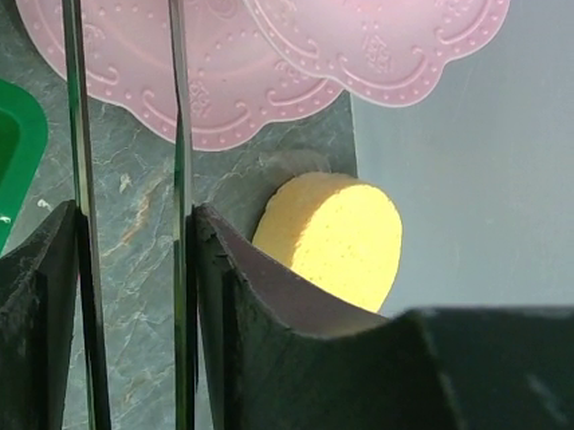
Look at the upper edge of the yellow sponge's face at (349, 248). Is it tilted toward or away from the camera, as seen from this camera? toward the camera
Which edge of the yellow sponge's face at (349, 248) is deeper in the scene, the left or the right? the right edge
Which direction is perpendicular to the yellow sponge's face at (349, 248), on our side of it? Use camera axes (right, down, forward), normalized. [0.68, 0.23, -0.70]
